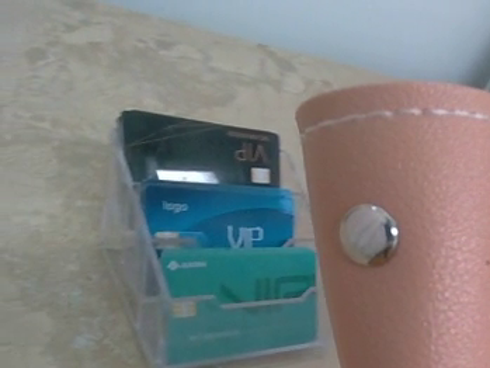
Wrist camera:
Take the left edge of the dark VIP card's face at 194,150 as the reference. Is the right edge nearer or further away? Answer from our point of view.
Further away.
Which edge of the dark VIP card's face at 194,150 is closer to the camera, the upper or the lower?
Lower.
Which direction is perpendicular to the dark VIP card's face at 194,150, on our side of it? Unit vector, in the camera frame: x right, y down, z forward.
[0.46, -0.21, -0.86]
